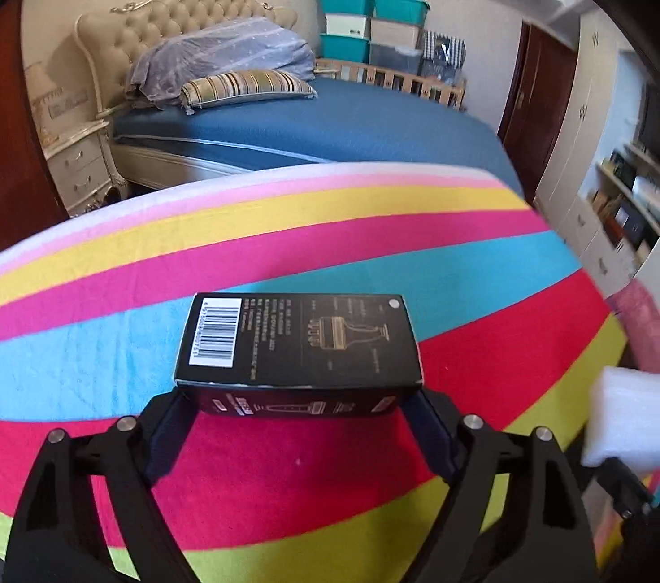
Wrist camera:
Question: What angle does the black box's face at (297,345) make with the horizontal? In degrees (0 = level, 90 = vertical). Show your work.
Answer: Normal (right, down, forward): x=0.10, y=-0.62, z=-0.78
Up: x=0.13, y=-0.62, z=-0.77
Result: 1°.

